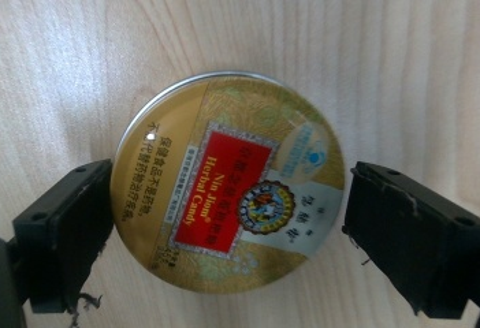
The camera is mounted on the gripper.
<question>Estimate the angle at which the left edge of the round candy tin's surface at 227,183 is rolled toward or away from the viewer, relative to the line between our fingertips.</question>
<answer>toward the viewer by 3 degrees</answer>
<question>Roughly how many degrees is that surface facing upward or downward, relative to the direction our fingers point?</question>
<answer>0 degrees</answer>
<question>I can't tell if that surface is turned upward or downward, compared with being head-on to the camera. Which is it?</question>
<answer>downward</answer>
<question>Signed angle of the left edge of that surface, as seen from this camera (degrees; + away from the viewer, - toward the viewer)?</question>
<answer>-9</answer>
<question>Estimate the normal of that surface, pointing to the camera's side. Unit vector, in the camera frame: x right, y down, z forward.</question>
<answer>[0.18, 0.32, -0.93]</answer>
